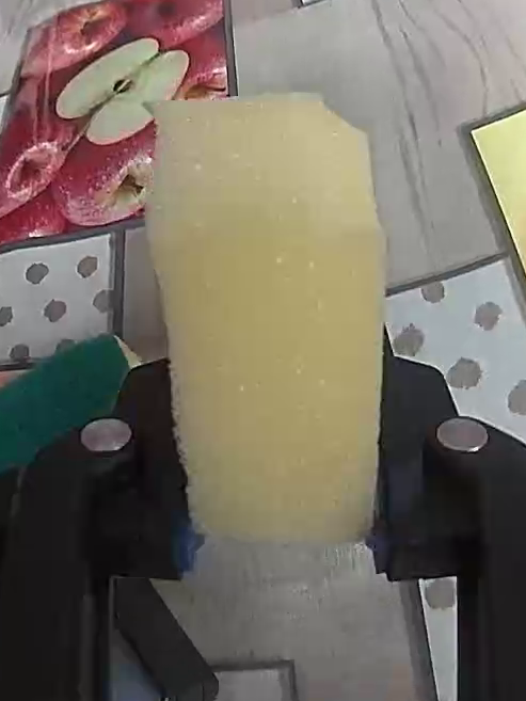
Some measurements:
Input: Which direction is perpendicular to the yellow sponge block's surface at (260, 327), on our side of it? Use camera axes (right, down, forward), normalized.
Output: (-0.07, 0.38, -0.92)
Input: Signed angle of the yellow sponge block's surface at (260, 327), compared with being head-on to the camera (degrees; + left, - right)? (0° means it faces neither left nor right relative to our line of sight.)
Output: 4
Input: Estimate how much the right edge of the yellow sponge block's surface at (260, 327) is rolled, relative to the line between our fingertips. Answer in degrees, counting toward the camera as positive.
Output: 3
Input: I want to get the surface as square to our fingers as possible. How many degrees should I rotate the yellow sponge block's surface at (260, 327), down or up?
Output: turn it 11° down
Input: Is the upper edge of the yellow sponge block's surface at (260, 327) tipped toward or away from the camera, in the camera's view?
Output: toward
